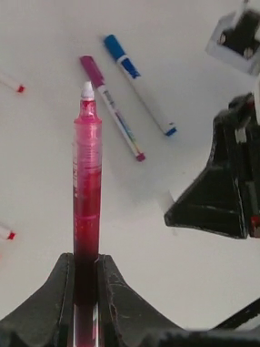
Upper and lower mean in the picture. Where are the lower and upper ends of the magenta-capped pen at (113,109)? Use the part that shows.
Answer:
(141,161) and (83,55)
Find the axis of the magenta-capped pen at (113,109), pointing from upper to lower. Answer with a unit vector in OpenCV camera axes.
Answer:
[0.48, 0.87, -0.10]
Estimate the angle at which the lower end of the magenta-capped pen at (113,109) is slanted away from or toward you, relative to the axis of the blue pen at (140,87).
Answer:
Toward me by 5 degrees.
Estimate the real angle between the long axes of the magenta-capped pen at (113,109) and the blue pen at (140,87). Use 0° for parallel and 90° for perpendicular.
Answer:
7 degrees.
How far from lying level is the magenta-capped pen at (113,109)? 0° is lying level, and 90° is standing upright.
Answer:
0 degrees.
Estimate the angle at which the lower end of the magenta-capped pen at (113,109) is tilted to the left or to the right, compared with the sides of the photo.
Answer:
To the right by 29 degrees.
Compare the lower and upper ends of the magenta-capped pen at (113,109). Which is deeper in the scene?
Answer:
The upper end.
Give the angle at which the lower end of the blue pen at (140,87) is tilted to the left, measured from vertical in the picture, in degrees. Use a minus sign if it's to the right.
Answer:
-33
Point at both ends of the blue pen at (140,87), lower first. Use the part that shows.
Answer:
(171,135) and (107,36)
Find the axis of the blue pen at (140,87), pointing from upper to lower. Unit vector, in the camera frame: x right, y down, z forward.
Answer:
[0.55, 0.84, -0.01]
